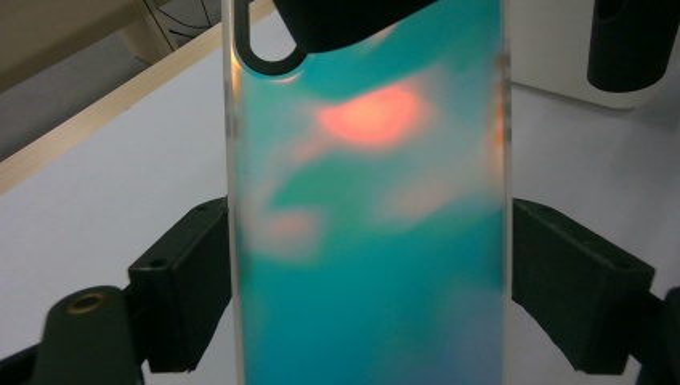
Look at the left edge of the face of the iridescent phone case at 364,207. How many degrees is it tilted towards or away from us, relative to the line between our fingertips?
1° towards
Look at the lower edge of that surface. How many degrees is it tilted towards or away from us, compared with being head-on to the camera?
5° away
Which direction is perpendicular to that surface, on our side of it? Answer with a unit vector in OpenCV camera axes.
[0.02, 0.04, -1.00]
